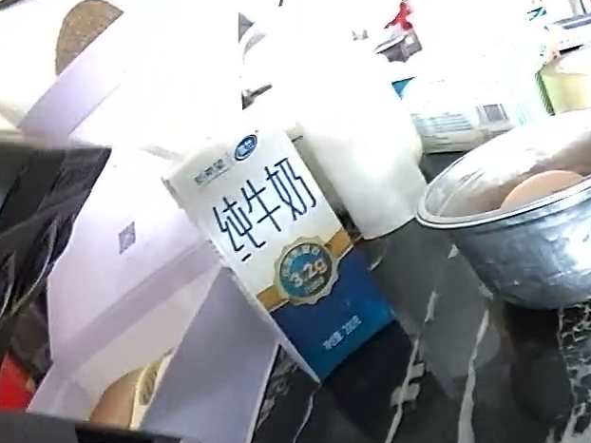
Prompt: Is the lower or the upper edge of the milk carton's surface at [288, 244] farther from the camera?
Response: Lower.

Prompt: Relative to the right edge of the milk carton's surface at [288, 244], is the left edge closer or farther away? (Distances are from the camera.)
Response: Closer.

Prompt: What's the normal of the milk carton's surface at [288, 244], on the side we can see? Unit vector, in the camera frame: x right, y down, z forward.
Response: (0.27, 0.11, -0.96)

